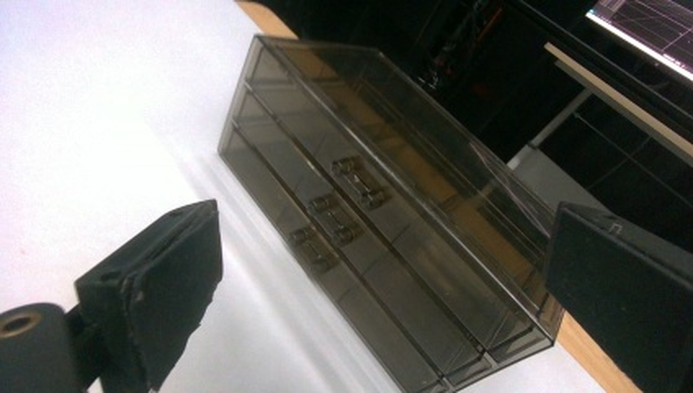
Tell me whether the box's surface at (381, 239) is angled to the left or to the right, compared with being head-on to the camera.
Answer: Left
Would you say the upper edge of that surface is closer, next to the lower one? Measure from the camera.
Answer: Yes
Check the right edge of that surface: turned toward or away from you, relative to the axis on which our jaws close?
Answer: Toward
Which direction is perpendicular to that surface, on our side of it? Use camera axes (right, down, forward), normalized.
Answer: (-0.62, 0.23, -0.75)
